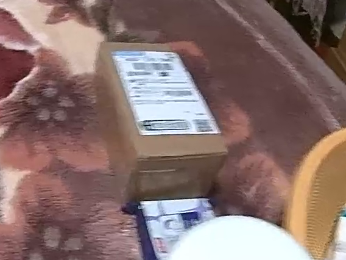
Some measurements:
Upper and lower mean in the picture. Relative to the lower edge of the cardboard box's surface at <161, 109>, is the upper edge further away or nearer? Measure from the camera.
Further away
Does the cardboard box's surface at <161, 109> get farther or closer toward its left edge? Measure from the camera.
Closer
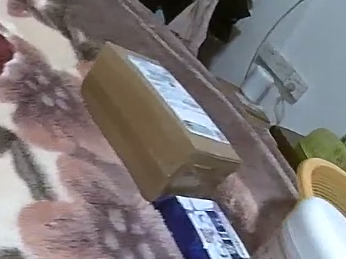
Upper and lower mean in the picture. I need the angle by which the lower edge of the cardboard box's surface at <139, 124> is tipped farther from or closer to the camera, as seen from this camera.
13 degrees closer to the camera
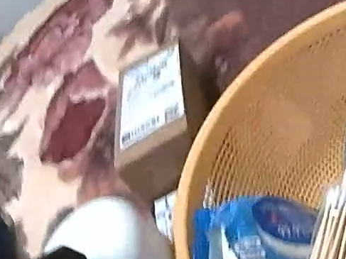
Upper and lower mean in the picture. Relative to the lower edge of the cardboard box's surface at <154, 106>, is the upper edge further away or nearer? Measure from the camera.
Further away
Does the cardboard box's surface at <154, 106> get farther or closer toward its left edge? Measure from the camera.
Farther
